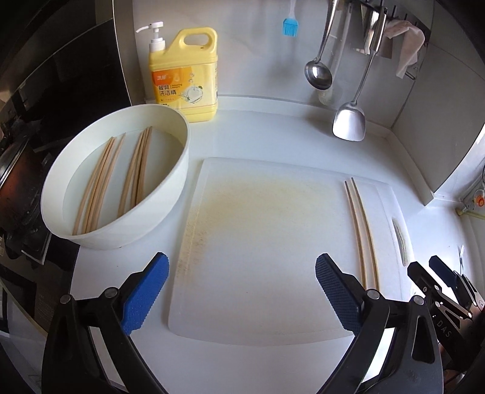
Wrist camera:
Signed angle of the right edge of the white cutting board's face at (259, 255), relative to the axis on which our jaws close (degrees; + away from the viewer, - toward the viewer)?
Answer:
2
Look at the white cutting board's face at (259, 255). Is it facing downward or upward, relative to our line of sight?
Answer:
up
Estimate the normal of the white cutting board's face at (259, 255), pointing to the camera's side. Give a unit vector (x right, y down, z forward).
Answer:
[0.05, -0.57, -0.82]
